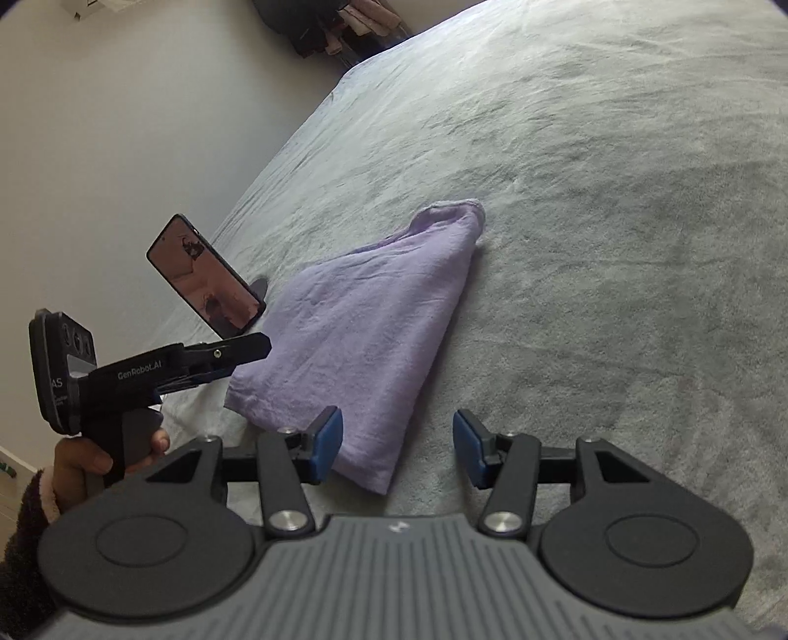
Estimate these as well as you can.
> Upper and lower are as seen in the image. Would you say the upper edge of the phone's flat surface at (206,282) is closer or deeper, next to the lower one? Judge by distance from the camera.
Closer
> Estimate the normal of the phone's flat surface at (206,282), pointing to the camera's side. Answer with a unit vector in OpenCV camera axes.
(0.06, 0.34, -0.94)
